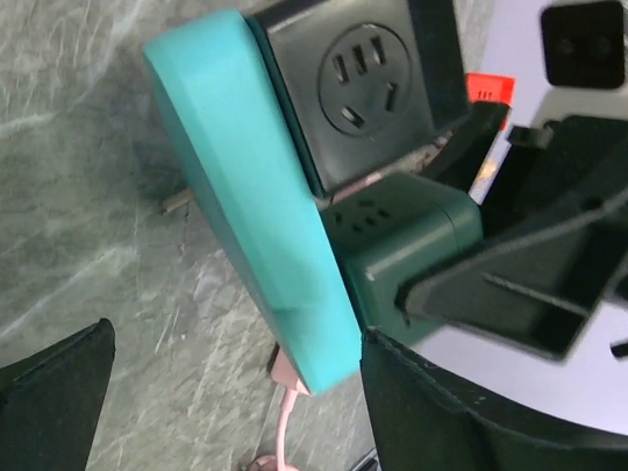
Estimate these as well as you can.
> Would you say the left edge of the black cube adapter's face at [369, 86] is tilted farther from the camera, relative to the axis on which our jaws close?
no
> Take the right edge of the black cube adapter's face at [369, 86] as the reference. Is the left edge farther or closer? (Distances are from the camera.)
closer
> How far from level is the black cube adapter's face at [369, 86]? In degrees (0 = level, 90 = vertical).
33°
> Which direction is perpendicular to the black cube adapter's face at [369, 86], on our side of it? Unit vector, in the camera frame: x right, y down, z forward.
(0.44, 0.31, -0.84)
